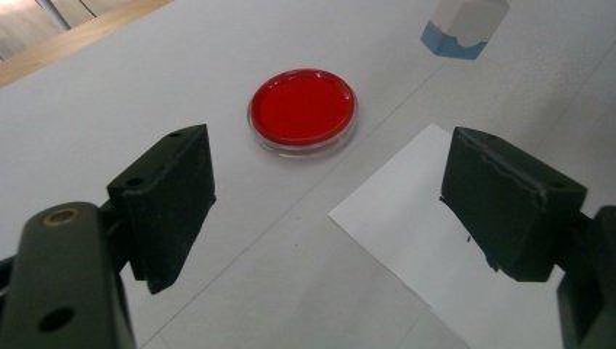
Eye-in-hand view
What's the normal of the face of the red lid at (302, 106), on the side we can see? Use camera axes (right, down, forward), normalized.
[-0.08, -0.56, -0.83]
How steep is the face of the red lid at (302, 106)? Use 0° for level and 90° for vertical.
1 degree
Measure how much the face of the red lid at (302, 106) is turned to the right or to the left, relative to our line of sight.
8 degrees left
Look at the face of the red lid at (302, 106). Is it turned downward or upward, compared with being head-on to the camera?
up
